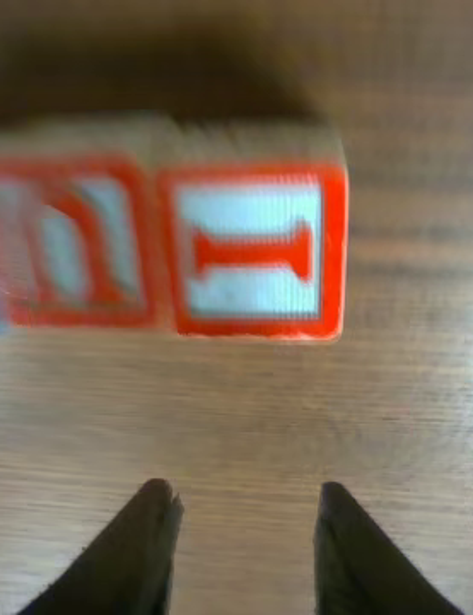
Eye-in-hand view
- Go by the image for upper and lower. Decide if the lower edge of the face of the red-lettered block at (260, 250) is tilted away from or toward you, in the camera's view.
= Away
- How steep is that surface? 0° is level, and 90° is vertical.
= 2°
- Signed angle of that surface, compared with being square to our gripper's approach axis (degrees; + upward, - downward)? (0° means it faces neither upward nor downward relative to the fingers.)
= -3
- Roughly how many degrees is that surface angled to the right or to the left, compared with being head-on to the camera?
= Left by 3°
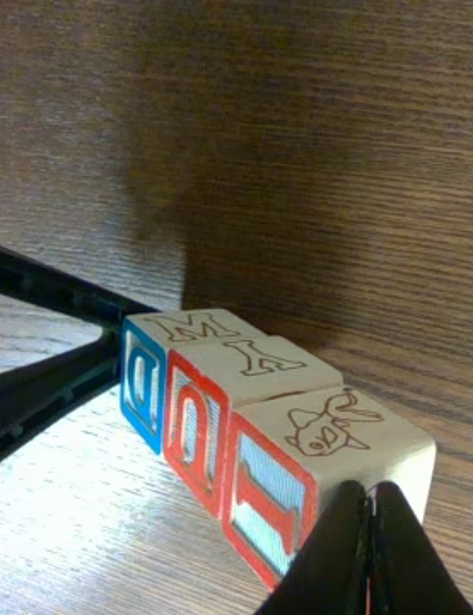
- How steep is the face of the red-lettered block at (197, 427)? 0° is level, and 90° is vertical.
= 32°
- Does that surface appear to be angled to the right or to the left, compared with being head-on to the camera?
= Left
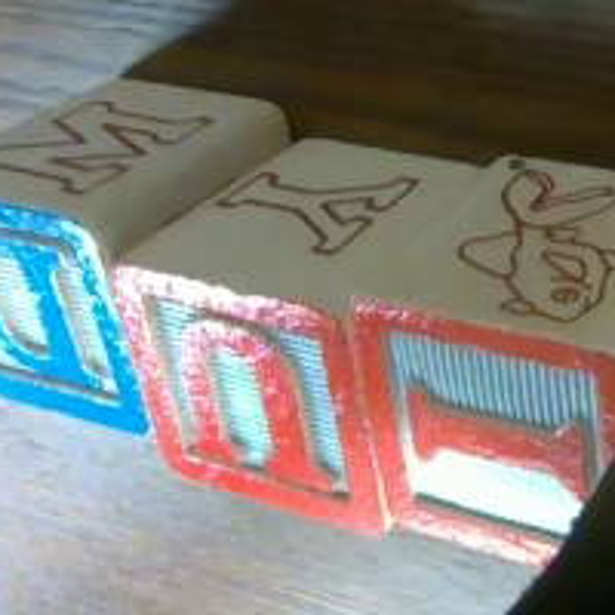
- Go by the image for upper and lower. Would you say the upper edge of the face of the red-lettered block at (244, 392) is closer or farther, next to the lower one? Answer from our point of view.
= Closer
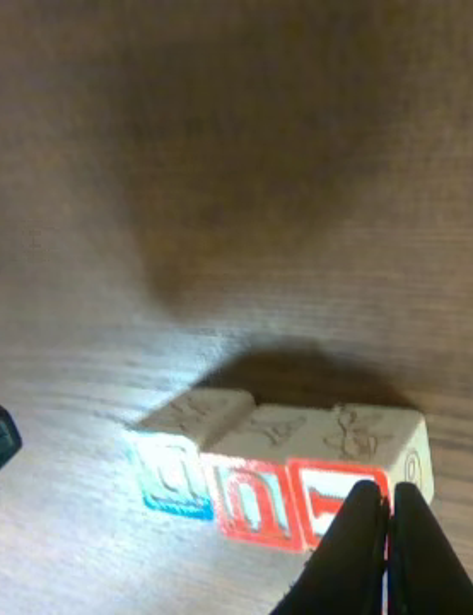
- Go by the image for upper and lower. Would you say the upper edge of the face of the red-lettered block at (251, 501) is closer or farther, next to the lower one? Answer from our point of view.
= Closer
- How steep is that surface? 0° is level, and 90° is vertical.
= 2°
